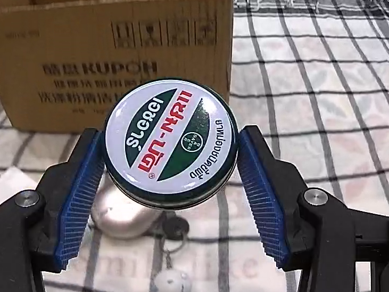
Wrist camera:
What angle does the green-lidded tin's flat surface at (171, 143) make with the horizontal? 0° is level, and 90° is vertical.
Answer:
15°.
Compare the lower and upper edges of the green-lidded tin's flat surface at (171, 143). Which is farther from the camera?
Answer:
The upper edge.
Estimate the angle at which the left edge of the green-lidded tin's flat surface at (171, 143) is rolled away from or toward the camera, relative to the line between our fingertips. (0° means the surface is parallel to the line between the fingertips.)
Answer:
3° away from the camera.
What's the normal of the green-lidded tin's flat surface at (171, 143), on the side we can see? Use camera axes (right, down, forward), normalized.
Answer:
(0.01, -0.38, -0.92)
